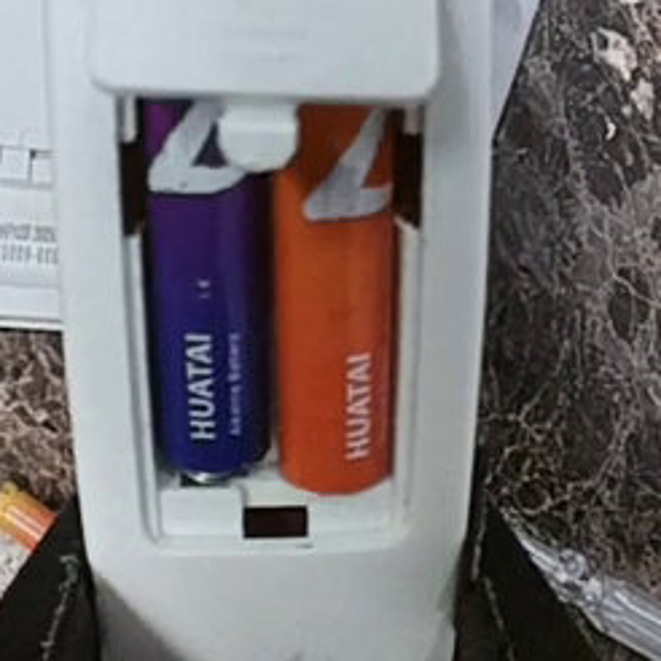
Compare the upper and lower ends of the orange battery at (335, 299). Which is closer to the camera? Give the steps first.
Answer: Ends: upper (332, 106); lower (336, 492)
Axis, lower to upper (right, down, forward): x=-0.01, y=-0.94, z=-0.33
Result: Upper.
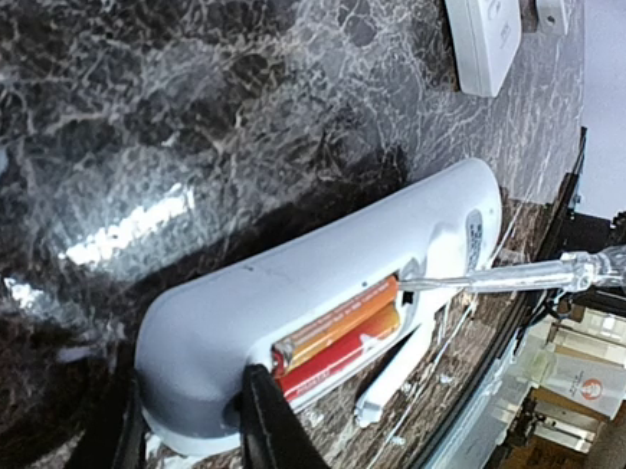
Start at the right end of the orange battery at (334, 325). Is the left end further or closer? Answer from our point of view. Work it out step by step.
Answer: Ends: left (268, 364); right (397, 282)
Axis, right to left (right, down, forward): x=-0.69, y=0.32, z=-0.65
Result: Closer.
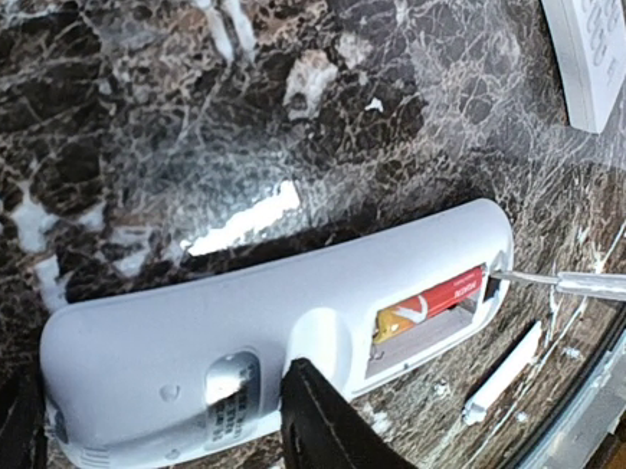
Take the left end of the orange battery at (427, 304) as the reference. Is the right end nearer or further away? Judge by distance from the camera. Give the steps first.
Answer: Ends: right (485, 275); left (369, 331)
Axis, left to right (right, down, forward): x=0.82, y=-0.21, z=0.54
Result: Further away.
